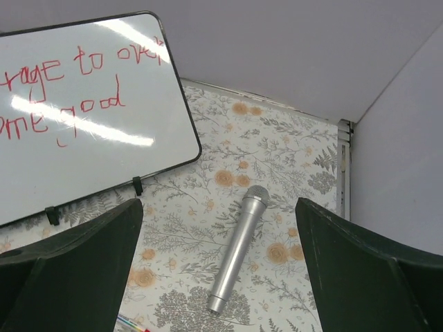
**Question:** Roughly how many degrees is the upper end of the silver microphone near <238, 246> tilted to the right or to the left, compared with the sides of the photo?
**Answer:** 20° to the right

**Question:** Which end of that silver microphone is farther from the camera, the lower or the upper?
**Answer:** the upper end

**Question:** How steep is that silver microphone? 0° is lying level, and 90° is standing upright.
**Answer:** 5°

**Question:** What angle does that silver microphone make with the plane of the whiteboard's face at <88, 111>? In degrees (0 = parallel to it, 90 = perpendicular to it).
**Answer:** 19°

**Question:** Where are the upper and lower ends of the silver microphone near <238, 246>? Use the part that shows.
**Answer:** <260, 186> and <213, 312>

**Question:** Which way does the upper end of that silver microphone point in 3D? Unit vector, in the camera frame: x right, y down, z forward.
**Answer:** (0.37, -0.81, 0.45)

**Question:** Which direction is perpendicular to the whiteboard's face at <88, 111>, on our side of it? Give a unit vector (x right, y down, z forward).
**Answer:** (0.32, 0.02, -0.95)

